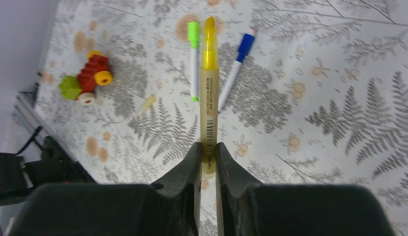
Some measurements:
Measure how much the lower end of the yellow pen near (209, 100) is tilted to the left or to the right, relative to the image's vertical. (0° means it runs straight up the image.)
1 deg left.

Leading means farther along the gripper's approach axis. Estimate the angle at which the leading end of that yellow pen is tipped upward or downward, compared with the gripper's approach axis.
66 deg up.

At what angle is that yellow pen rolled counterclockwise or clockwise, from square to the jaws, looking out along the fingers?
2 deg CW.

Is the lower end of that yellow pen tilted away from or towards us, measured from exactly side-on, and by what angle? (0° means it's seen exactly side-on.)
24 deg away.

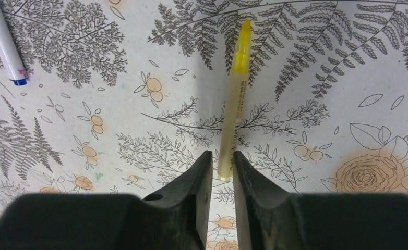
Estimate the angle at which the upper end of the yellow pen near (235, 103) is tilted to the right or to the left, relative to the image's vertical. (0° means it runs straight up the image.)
9 deg right.

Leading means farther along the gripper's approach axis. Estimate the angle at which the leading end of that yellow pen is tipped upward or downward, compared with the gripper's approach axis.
70 deg up.

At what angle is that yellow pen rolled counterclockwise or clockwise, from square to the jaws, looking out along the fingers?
7 deg CW.

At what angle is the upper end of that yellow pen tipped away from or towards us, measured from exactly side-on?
27 deg towards.

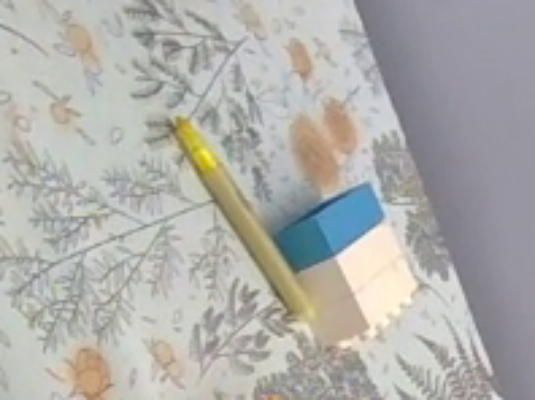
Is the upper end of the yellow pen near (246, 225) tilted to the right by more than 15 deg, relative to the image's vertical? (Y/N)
N

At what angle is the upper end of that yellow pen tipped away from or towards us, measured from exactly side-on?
9 deg towards.

